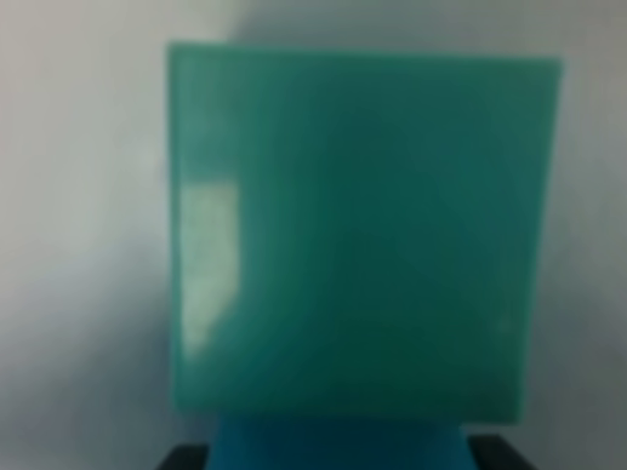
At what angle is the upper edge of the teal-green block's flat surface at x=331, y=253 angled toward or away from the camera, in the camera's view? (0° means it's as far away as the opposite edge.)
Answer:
toward by 8 degrees
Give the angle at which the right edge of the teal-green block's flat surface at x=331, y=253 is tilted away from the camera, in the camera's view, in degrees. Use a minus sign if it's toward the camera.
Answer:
6
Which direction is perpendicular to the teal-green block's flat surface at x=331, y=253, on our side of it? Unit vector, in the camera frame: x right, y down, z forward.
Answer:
x=0.07, y=0.12, z=-0.99
